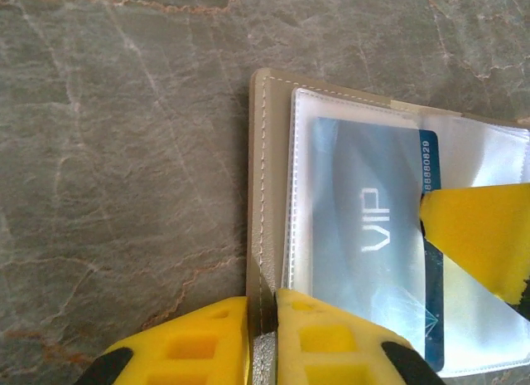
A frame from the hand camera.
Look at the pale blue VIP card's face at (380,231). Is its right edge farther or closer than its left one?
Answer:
farther
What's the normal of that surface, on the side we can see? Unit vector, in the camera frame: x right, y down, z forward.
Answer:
[0.31, -0.05, -0.95]
